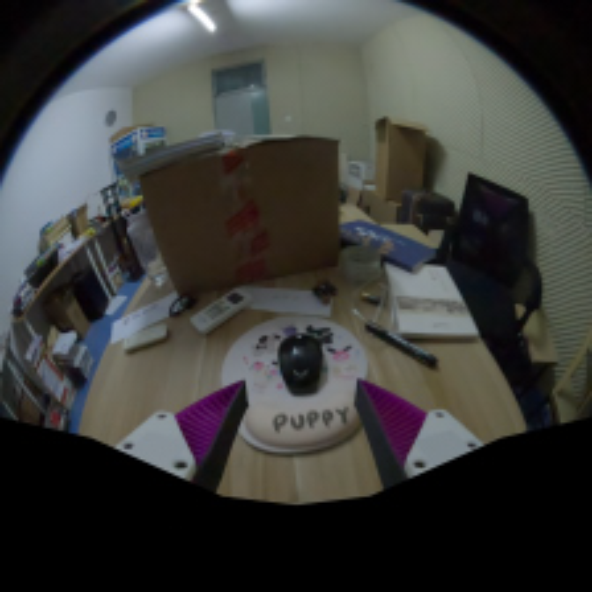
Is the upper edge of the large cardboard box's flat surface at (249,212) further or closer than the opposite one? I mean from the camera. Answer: closer
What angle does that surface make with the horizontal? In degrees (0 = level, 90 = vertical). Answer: 90 degrees
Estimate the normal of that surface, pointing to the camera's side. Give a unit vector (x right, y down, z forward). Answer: [0.24, 0.58, -0.78]
